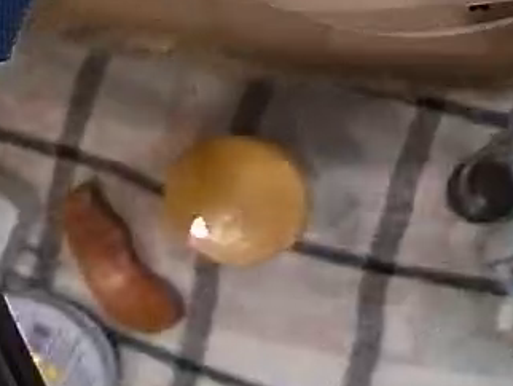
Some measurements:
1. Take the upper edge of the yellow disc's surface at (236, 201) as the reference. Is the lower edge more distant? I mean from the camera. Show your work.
Normal (right, down, forward): [-0.22, 0.16, -0.96]
Result: Yes.
